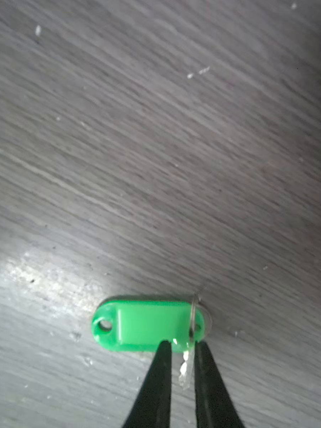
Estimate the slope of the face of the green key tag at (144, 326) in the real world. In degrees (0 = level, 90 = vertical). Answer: 3°
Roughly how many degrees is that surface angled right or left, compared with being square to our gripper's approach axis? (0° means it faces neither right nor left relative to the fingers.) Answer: 2° right
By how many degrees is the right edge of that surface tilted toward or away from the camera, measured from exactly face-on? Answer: 7° toward the camera
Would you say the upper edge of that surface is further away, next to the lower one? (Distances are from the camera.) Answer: no
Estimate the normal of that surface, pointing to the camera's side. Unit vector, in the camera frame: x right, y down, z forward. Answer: [-0.05, 0.13, -0.99]
